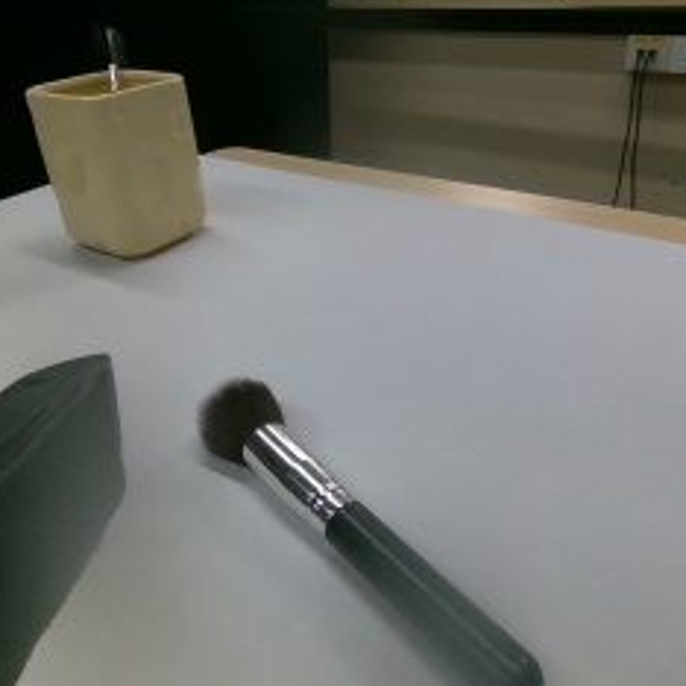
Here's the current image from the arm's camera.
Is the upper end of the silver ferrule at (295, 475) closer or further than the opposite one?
further
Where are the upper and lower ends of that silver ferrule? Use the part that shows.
(255, 433) and (335, 516)
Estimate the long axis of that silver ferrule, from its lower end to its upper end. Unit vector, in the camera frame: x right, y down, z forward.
x=-0.61, y=-0.44, z=0.66
